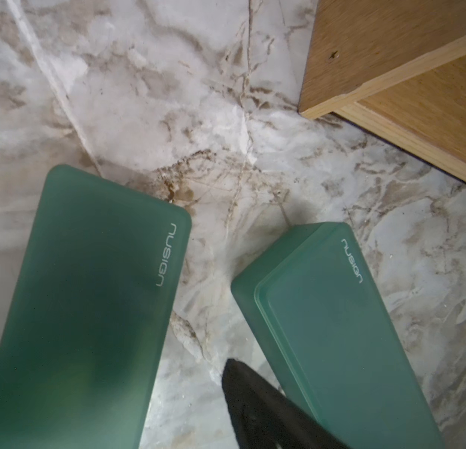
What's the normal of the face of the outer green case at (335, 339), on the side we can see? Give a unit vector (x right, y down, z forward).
(0.66, -0.03, -0.75)
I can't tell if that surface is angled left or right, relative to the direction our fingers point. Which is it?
Right
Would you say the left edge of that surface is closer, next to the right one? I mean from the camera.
Yes
